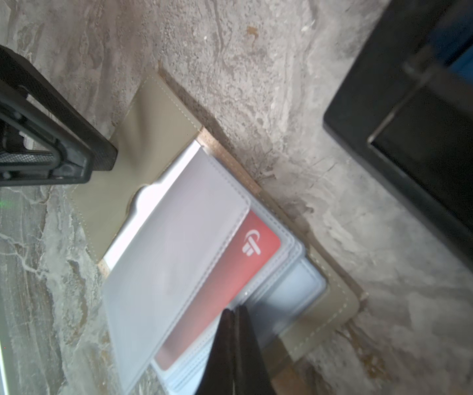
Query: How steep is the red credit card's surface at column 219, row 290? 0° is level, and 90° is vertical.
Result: 7 degrees
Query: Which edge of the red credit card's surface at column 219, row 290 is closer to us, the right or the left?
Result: right
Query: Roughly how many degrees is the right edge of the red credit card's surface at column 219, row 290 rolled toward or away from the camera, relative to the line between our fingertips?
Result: toward by 20 degrees
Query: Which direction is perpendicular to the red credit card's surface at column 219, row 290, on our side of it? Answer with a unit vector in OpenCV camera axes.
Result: x=-0.32, y=0.01, z=-0.95
